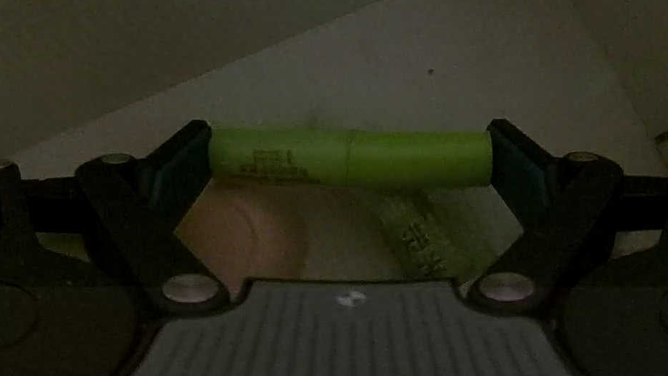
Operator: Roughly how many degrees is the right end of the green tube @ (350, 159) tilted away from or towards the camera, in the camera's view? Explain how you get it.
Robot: Ends: right (491, 161); left (209, 149)
Axis, left to right (right, down, forward): [0.99, 0.05, -0.12]
Result: towards by 6°
